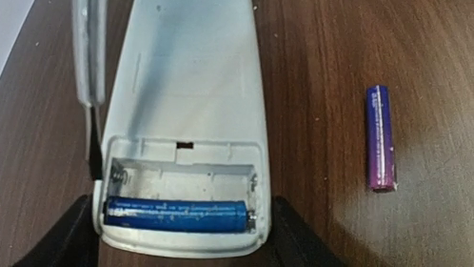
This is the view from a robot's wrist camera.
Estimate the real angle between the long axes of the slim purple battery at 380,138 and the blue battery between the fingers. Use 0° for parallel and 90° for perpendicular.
85°
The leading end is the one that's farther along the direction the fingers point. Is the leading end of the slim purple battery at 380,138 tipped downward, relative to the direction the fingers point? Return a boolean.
false
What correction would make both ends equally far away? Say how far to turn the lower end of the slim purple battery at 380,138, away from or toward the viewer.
turn it 15° away from the viewer
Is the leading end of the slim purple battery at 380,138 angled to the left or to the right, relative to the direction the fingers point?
right
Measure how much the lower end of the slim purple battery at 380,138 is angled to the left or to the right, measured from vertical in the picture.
4° right
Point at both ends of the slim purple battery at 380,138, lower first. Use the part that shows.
382,191 and 374,85
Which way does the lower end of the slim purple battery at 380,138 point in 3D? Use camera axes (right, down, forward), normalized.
(-0.08, 0.96, -0.27)
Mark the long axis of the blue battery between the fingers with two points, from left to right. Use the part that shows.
105,210 and 248,217
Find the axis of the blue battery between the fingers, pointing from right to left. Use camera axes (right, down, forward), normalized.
(-0.99, -0.02, -0.15)
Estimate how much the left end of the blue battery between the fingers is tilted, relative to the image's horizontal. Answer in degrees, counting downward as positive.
-3
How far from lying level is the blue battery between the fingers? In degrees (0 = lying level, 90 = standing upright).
39°
